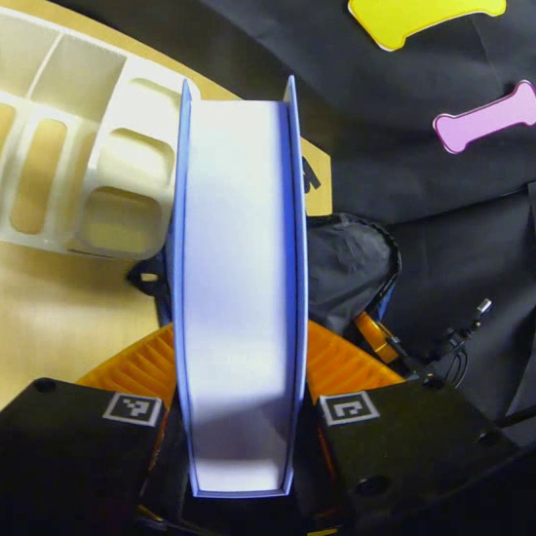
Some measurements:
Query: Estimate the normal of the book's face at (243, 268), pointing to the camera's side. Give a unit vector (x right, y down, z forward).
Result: [0.11, 0.05, -0.99]
